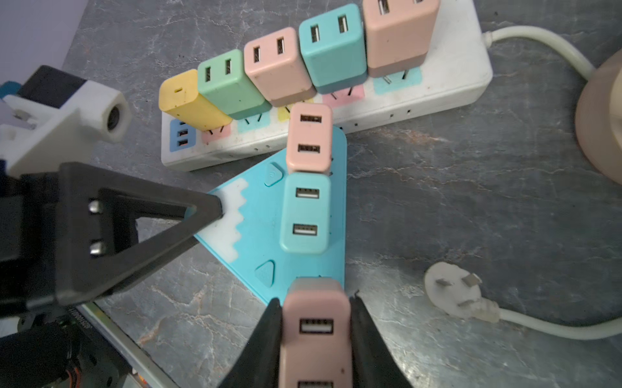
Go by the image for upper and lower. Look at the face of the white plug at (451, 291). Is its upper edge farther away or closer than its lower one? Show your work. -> Normal (right, down, forward): [-0.18, -0.49, -0.85]
Result: Farther away.
